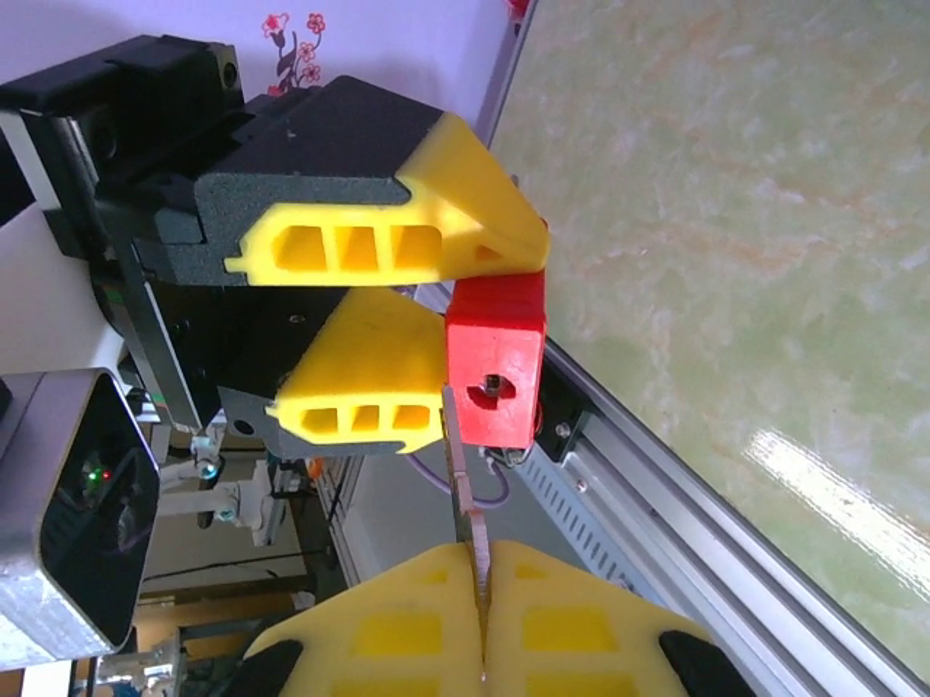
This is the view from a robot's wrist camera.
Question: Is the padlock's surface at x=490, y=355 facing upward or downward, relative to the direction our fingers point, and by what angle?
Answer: 13° downward

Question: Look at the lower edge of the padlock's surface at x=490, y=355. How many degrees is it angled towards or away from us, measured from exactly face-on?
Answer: 39° away from us

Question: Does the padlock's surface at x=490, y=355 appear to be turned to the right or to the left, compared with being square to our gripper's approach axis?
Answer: to the left

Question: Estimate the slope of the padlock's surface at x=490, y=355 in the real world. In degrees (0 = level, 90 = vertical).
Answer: 61°

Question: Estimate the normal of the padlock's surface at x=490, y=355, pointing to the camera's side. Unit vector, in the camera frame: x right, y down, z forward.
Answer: x=-0.16, y=0.61, z=-0.77

